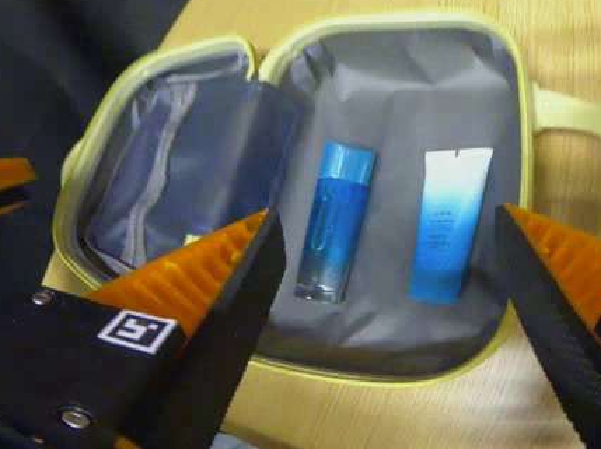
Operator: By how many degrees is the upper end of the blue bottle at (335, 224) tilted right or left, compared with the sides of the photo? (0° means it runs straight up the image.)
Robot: 13 degrees right
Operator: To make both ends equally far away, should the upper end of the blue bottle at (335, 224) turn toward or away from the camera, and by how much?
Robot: turn it 1 degree away from the camera
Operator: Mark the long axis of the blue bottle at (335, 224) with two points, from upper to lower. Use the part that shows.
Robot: (353, 145) and (317, 302)
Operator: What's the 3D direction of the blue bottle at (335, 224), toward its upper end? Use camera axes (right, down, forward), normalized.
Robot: x=0.22, y=-0.98, z=-0.03
